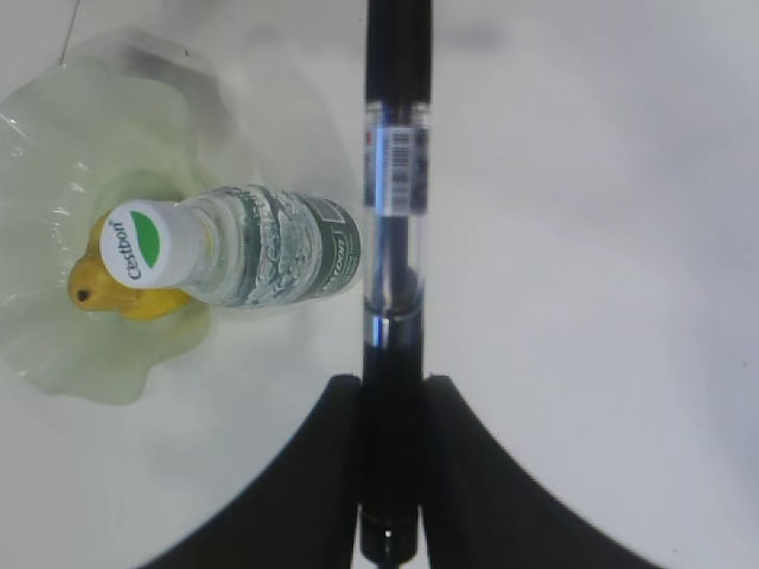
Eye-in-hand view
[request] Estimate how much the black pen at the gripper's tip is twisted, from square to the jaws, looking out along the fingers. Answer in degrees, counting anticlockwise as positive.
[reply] 0
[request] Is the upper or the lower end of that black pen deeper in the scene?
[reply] lower
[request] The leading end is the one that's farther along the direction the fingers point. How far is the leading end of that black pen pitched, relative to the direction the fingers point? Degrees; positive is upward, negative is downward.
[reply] 75
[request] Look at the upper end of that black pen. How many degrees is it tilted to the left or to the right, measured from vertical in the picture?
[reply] right by 1 degree
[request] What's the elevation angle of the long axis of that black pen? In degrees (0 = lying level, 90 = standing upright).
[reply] 3 degrees
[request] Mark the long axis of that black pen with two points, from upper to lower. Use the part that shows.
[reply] [401, 0] and [391, 567]
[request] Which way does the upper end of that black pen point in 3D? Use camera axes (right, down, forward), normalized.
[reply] x=0.01, y=-0.99, z=-0.13
